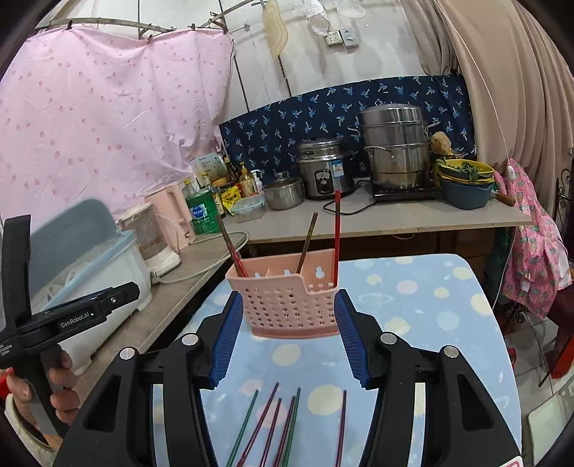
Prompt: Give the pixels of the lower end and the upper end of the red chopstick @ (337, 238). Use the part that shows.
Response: (335, 287) and (338, 190)

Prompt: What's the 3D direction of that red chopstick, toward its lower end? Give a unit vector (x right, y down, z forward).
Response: x=0.02, y=0.98, z=0.19

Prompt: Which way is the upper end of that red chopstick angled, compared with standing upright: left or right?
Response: right

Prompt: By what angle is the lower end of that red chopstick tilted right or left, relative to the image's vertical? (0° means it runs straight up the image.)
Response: 2 deg left

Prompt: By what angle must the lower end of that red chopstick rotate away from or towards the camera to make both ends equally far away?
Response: turn it 13 deg towards the camera

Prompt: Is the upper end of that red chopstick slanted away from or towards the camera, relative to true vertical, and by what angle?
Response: 15 deg away from the camera

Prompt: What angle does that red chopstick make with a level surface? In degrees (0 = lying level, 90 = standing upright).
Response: 72 deg

